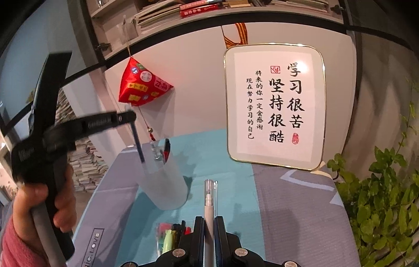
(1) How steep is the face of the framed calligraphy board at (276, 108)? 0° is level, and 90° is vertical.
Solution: 65 degrees.
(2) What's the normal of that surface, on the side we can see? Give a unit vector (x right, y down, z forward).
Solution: (-0.45, 0.13, -0.89)
